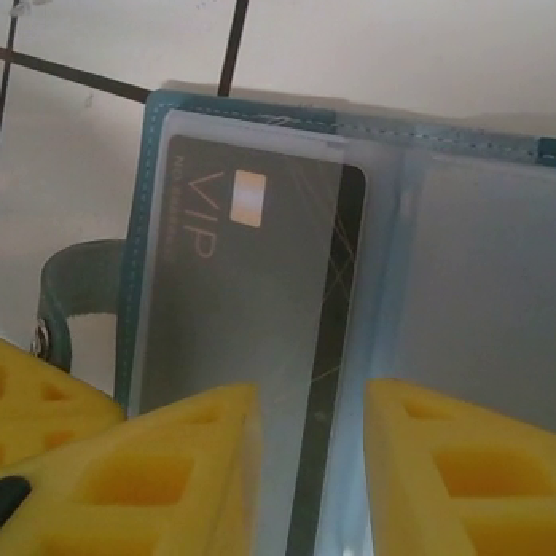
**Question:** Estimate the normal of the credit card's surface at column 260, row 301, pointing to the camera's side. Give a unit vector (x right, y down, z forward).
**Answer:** (-0.62, 0.12, -0.77)

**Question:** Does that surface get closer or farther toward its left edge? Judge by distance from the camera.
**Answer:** farther

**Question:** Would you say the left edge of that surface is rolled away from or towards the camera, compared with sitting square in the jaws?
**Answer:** away from the camera

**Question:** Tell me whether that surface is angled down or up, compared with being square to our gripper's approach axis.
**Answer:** up

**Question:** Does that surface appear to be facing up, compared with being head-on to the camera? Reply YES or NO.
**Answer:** NO

